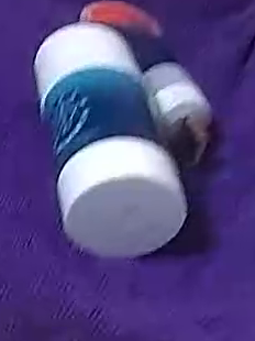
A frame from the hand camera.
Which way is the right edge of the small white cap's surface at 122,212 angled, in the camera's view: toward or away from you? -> Away from me
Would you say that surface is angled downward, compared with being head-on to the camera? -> Yes
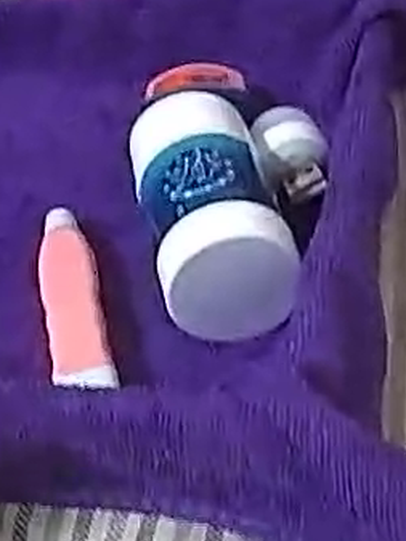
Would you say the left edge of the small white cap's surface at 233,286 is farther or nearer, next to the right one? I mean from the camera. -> Nearer
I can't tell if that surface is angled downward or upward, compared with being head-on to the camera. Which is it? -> Downward
